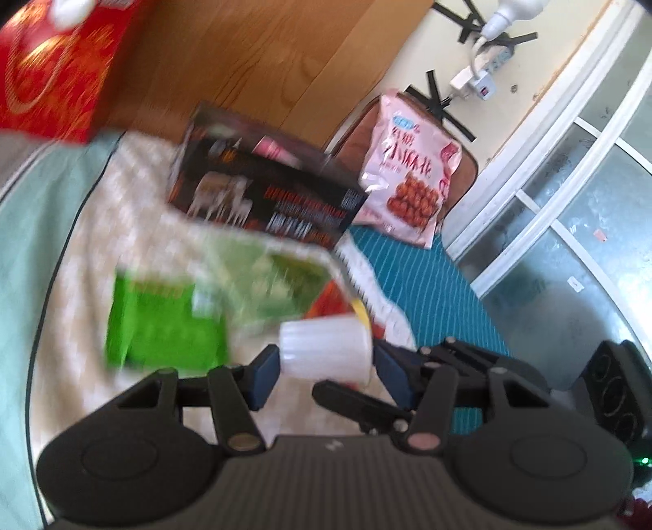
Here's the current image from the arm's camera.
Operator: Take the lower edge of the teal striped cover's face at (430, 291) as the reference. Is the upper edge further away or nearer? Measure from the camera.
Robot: further away
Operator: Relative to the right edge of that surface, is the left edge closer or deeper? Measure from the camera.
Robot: closer
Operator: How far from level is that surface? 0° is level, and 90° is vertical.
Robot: 2°
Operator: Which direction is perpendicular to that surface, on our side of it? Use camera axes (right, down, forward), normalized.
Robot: [0.52, -0.68, -0.52]
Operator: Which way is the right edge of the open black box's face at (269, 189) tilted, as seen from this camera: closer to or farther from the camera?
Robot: farther
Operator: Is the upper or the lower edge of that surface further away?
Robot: lower
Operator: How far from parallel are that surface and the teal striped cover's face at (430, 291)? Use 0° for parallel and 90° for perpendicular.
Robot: 85°
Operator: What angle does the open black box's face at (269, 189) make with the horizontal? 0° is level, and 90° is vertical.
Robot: 86°
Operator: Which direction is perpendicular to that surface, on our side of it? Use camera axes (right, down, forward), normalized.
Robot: [0.38, 0.65, -0.66]
